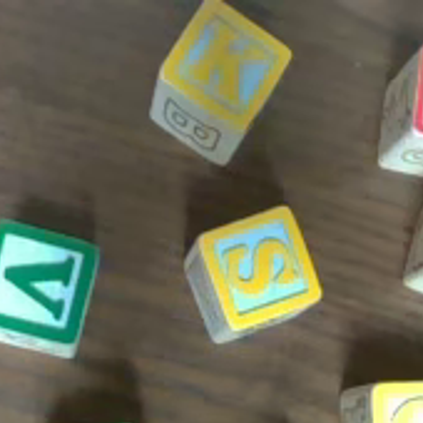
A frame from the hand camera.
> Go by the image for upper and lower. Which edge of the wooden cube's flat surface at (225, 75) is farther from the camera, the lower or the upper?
the upper edge
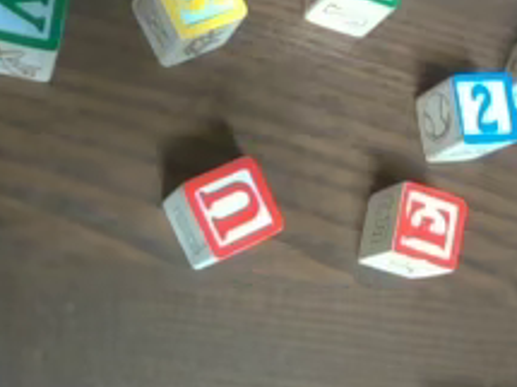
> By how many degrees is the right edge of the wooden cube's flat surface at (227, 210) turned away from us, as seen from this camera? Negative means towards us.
18
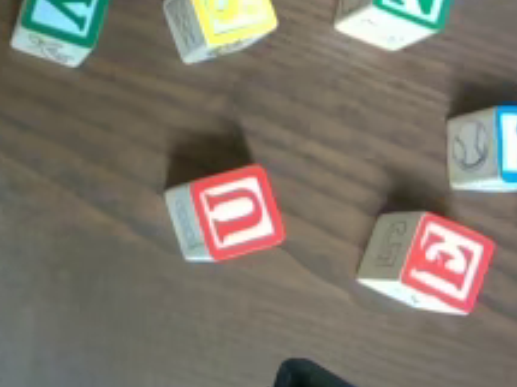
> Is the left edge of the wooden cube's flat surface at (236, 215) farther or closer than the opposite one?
closer
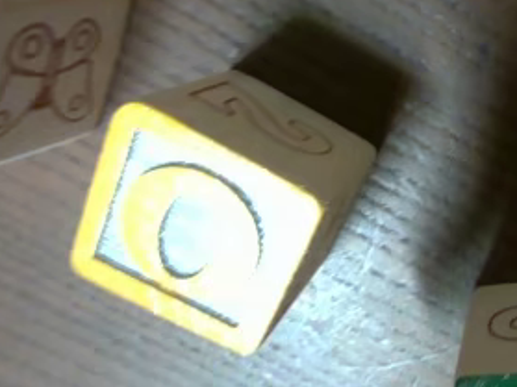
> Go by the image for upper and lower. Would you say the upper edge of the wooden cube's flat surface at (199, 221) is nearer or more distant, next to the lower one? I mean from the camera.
nearer
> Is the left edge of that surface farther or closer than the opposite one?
farther
